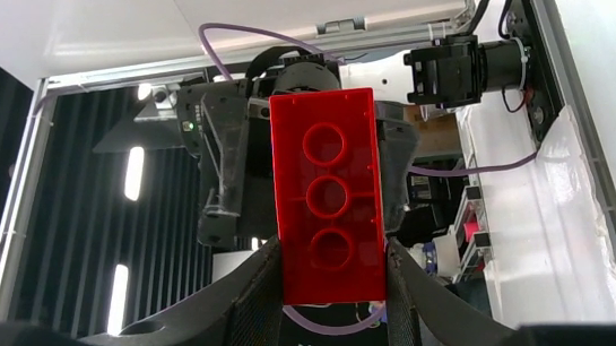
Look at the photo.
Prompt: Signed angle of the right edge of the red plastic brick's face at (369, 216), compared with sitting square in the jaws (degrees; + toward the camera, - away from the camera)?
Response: 4

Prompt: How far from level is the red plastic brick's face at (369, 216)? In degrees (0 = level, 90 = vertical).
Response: 90°

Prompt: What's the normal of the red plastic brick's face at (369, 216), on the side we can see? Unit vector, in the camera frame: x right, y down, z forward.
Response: x=-0.17, y=-0.03, z=-0.99

